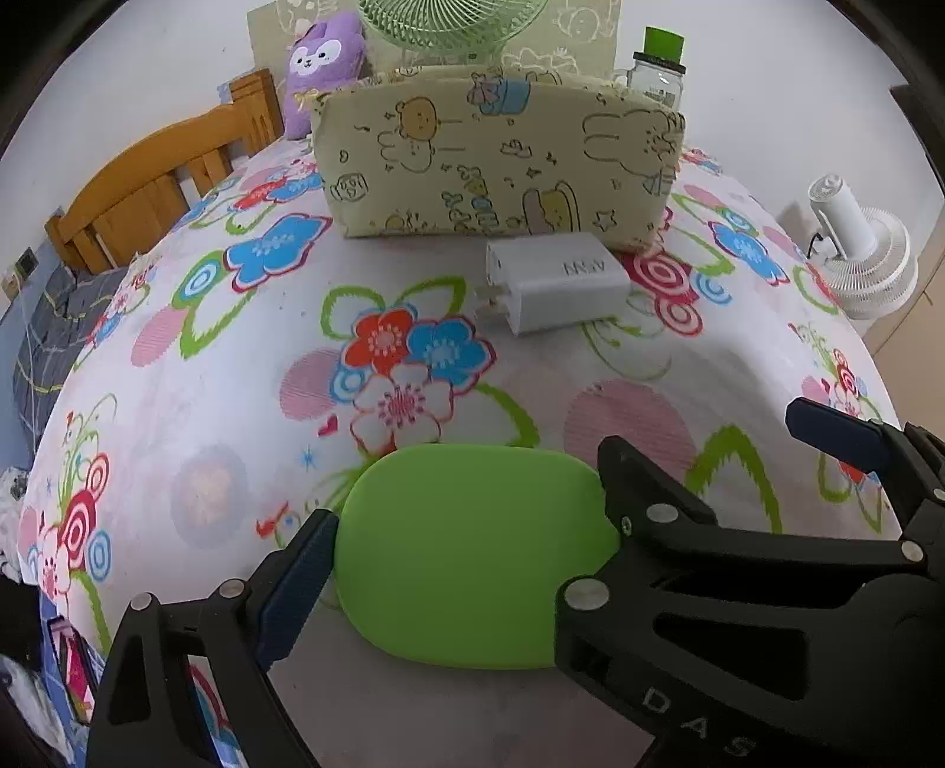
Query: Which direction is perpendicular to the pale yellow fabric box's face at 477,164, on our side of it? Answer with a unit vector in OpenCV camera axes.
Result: x=-0.10, y=0.84, z=-0.54
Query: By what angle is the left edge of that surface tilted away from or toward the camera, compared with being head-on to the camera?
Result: 6° away from the camera.
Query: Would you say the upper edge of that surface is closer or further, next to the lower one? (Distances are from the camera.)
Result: Closer.
